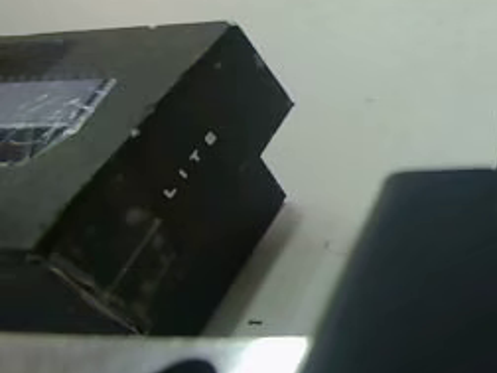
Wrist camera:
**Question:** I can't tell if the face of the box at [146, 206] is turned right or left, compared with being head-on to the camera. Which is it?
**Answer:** Right.

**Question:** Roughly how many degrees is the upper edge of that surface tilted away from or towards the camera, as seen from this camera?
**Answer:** Towards by 1 deg.

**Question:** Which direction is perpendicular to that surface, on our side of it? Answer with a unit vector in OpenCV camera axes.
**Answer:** [0.77, 0.00, -0.64]

